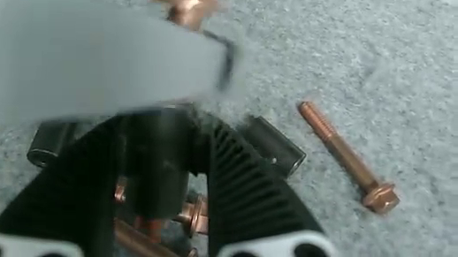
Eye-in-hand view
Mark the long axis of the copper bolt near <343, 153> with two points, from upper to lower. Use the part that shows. <301, 103> and <391, 209>
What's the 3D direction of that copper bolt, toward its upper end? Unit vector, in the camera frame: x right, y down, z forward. (-0.46, -0.73, 0.51)
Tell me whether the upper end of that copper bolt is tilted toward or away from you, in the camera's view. Away from me
